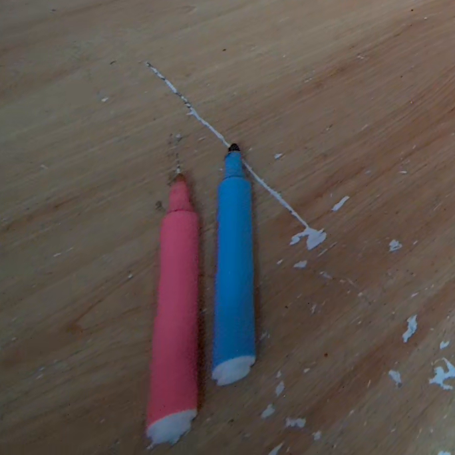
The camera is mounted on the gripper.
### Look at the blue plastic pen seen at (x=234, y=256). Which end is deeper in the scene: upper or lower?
the upper end

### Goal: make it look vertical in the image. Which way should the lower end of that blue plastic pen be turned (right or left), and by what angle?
0°

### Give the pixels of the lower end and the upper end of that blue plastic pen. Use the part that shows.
(x=233, y=383) and (x=235, y=144)

